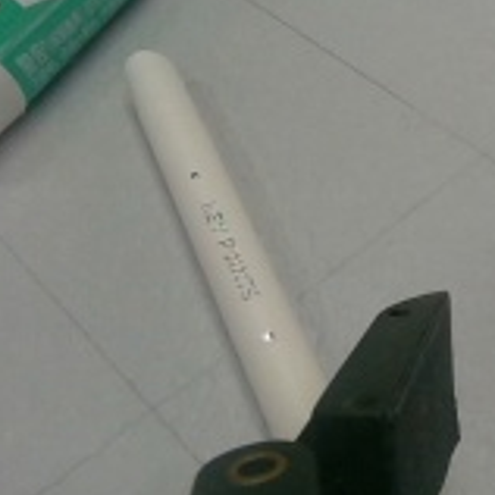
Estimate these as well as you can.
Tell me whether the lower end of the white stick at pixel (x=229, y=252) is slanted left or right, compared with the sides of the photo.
Right
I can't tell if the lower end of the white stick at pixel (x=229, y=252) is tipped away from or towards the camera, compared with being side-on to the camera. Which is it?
Towards
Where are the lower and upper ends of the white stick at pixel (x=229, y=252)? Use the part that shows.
(x=309, y=429) and (x=139, y=52)
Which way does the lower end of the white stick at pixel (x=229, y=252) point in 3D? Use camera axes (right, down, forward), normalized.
(0.28, 0.67, -0.68)
